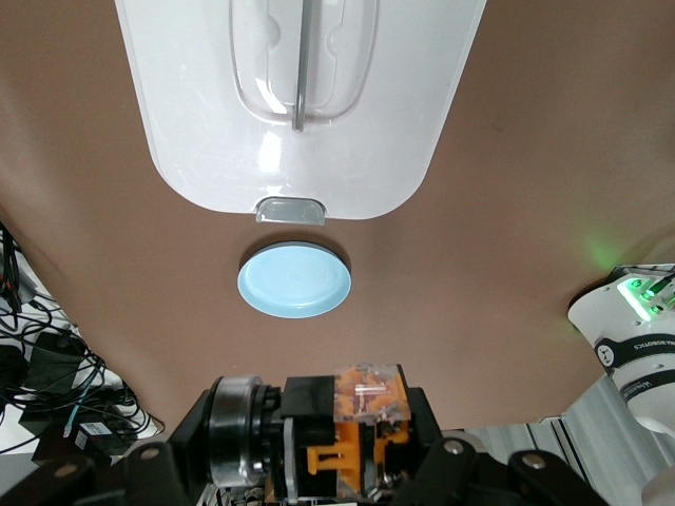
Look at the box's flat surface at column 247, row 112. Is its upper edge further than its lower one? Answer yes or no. No
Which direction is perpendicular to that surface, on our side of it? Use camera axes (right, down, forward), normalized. x=0.06, y=0.71, z=-0.70
